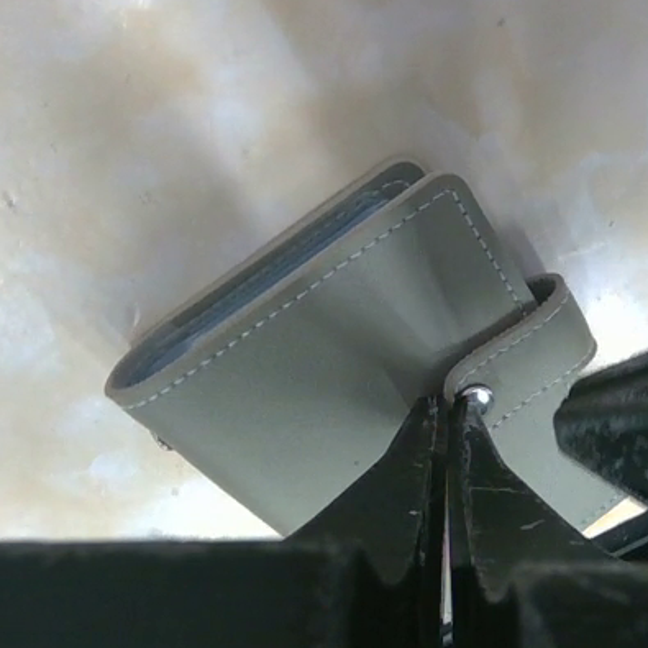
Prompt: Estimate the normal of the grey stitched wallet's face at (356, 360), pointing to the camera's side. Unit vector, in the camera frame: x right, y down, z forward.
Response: x=0.16, y=0.49, z=-0.86

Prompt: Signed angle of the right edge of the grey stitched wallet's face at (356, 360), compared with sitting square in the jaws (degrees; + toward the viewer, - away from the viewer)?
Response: -18

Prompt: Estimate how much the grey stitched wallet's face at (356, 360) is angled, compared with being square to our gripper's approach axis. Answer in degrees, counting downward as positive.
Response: -19

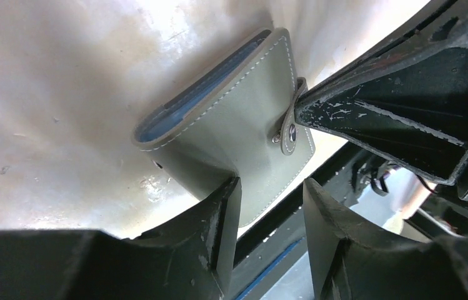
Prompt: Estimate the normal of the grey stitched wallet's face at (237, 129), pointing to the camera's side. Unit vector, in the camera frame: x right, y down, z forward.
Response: x=0.59, y=0.50, z=-0.63

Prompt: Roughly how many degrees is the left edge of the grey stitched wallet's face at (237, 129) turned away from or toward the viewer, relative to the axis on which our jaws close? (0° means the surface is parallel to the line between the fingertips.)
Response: 42° toward the viewer

